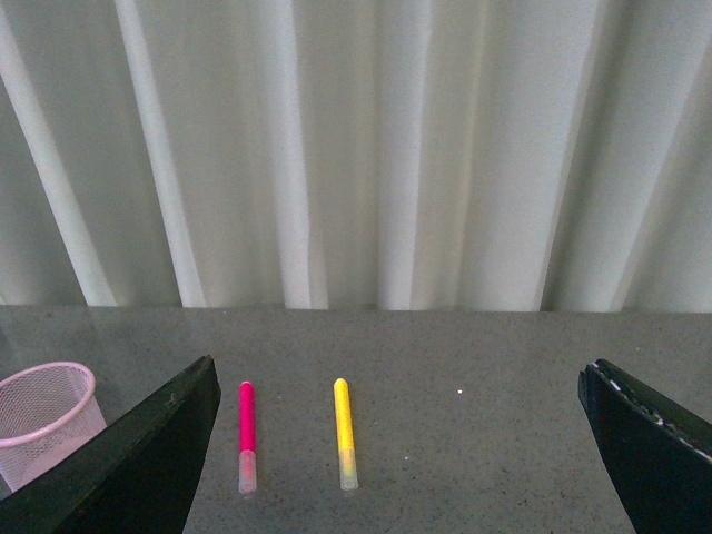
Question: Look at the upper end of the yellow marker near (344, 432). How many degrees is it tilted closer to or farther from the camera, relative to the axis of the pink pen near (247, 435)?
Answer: 0 degrees

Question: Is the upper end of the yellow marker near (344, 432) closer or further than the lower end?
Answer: Further

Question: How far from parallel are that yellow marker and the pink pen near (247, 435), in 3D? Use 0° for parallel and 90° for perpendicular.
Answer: 6 degrees

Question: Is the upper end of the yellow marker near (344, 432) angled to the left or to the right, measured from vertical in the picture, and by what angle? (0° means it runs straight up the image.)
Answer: 5 degrees left

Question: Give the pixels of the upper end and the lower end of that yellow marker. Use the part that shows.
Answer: (339, 378) and (350, 490)

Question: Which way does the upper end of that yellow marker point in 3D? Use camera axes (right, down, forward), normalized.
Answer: [-0.10, -0.52, 0.85]

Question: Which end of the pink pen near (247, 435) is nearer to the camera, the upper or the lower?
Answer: Lower

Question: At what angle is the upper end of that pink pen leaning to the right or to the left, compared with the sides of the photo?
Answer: 1 degree left

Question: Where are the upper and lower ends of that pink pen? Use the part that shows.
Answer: (246, 381) and (247, 493)

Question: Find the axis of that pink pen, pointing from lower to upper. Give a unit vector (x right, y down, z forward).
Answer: [-0.21, -0.51, 0.84]

